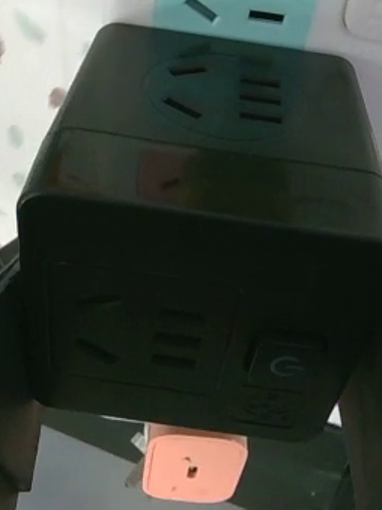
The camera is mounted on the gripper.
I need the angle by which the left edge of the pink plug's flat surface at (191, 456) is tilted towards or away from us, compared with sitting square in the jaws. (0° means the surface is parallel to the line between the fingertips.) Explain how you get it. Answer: Normal (right, down, forward): (0.00, 0.68, -0.73)
Line between the fingertips: (1.00, 0.00, -0.01)
Result: towards us by 1 degree
